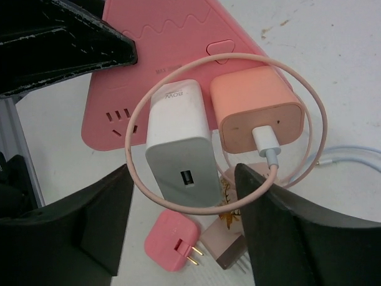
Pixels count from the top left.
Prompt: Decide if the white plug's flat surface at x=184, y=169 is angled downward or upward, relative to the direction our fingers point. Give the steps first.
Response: Normal (right, down, forward): x=0.04, y=0.62, z=-0.78
Fingers: x=-0.01, y=-0.78, z=0.63
Result: upward

